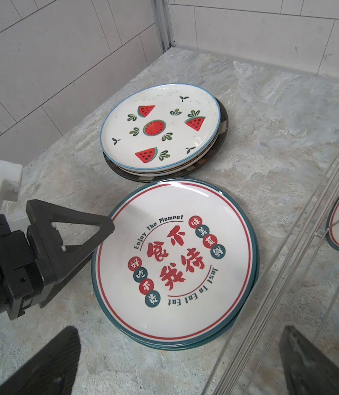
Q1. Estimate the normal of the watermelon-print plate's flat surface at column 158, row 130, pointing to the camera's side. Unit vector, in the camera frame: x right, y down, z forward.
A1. (-0.19, -0.58, -0.79)

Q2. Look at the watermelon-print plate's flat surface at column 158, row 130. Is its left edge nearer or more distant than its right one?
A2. more distant

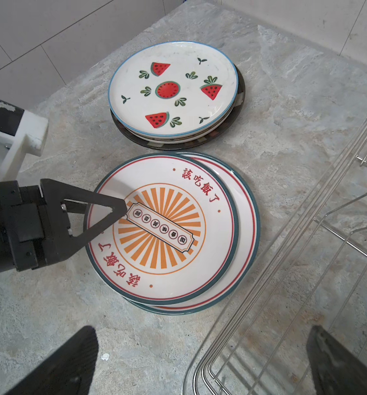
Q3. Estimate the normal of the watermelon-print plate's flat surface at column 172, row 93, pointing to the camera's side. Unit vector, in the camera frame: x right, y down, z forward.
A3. (-0.11, -0.48, -0.87)

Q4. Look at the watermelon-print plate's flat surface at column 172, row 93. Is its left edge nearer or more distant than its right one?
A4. more distant

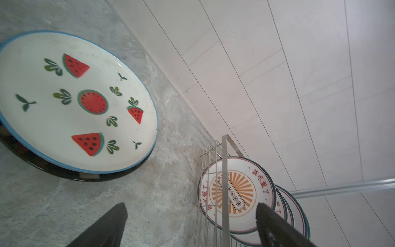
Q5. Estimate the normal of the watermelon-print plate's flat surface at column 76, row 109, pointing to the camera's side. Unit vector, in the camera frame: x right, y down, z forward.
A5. (0.81, -0.40, -0.42)

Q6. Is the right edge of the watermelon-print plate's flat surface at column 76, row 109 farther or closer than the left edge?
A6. farther

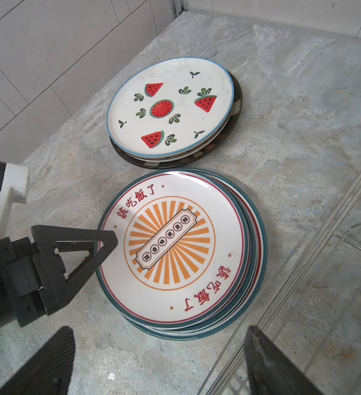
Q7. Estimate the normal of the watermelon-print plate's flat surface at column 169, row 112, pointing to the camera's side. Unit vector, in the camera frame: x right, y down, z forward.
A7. (-0.16, -0.49, -0.85)

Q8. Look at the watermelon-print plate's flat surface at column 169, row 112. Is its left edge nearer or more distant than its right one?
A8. more distant

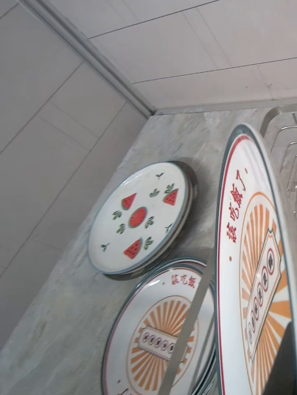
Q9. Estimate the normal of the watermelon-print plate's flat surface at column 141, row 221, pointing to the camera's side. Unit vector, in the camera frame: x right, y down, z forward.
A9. (-0.67, -0.50, -0.55)

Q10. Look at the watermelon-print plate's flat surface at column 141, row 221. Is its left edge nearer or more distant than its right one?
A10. more distant

